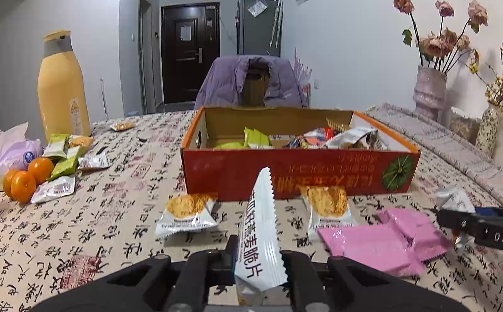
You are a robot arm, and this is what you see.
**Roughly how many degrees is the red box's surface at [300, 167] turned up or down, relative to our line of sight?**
down by 31 degrees

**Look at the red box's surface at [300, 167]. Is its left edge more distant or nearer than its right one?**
nearer

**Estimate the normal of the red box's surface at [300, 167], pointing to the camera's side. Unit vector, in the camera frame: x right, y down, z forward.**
(0.09, 0.46, -0.89)

